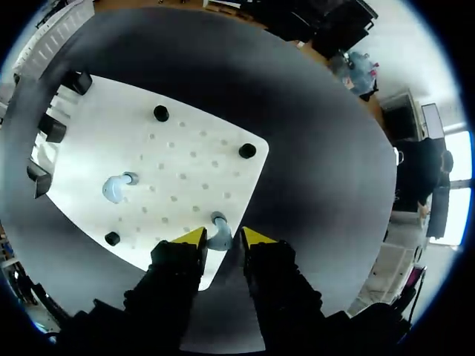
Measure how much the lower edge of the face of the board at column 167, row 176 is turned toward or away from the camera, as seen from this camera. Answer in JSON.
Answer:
{"direction": "toward", "degrees": 2}
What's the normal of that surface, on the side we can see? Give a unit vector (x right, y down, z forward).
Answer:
[0.24, -0.03, -0.97]
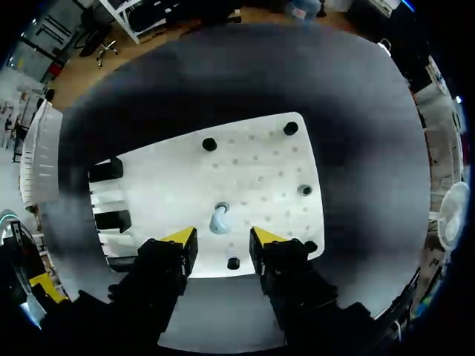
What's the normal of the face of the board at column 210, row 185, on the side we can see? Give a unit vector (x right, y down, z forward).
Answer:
[-0.04, -0.02, -1.00]
